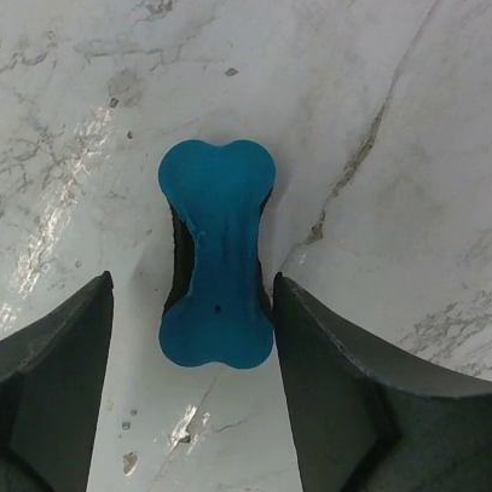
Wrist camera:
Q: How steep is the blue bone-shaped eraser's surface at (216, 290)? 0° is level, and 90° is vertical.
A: 4 deg
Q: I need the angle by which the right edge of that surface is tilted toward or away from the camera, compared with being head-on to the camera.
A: 2 deg away from the camera
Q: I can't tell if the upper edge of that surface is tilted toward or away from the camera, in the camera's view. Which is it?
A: Toward the camera
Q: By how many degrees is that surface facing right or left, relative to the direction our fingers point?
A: 1 deg left
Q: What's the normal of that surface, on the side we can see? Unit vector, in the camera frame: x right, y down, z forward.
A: [0.09, 0.19, -0.98]
